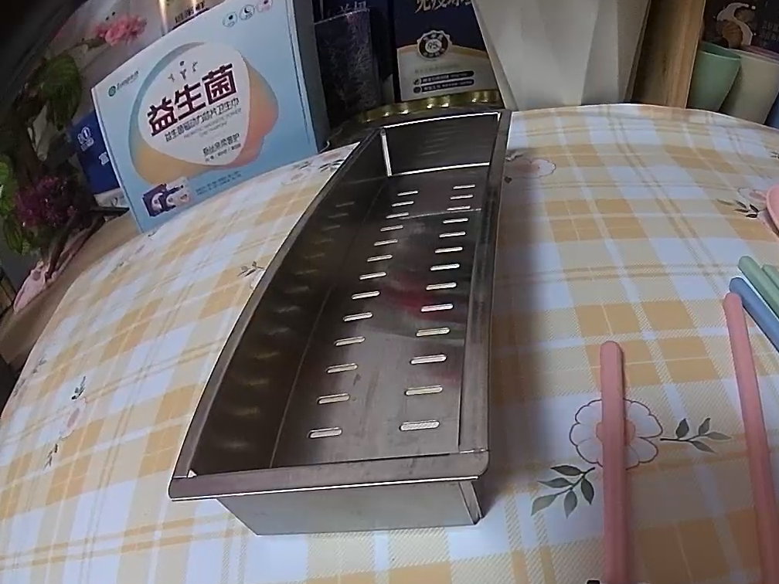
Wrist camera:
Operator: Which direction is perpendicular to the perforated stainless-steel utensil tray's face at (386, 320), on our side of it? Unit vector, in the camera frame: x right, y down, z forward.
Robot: [-0.24, -0.79, -0.56]
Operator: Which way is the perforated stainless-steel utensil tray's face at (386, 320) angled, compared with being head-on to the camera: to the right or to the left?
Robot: left
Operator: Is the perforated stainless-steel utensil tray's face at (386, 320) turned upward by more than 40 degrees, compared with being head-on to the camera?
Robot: yes
